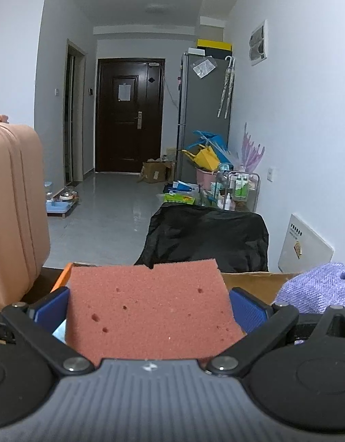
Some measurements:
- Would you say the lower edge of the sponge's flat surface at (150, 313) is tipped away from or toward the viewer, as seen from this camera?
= Toward the viewer.
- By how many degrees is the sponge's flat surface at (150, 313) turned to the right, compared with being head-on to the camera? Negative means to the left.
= 2
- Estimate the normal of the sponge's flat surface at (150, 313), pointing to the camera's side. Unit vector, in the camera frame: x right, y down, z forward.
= [0.09, -0.71, -0.70]
